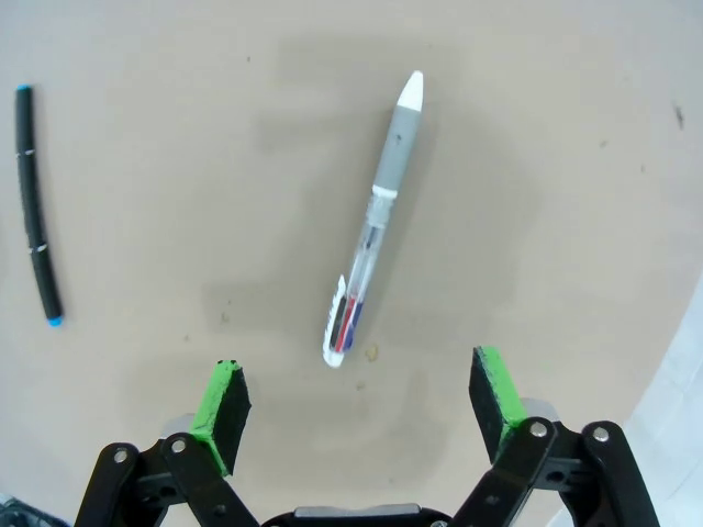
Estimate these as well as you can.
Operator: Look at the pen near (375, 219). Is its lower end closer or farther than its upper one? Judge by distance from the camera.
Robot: farther
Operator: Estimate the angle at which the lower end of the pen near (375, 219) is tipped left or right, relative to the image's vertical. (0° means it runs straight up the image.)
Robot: left by 17 degrees
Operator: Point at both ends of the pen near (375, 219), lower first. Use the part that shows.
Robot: (330, 366) and (420, 71)
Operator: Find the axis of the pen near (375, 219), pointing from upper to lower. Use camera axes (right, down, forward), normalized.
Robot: [-0.27, 0.91, 0.33]
